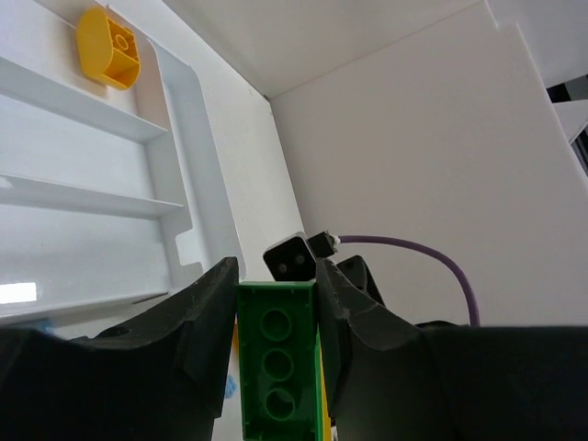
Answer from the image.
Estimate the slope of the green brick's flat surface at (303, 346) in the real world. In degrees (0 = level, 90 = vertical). 81 degrees
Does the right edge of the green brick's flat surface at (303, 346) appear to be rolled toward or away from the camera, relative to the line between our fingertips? toward
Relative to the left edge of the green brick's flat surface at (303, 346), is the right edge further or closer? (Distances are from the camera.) closer
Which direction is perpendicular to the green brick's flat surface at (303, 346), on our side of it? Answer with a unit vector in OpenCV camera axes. x=-0.19, y=-0.12, z=-0.97
